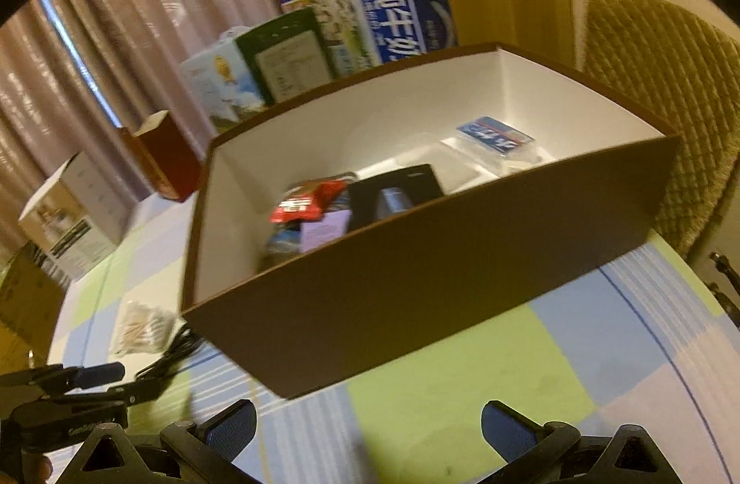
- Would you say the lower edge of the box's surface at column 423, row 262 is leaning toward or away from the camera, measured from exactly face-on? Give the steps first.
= Normal (right, down, forward): (0.28, 0.62, -0.74)
Result: away from the camera
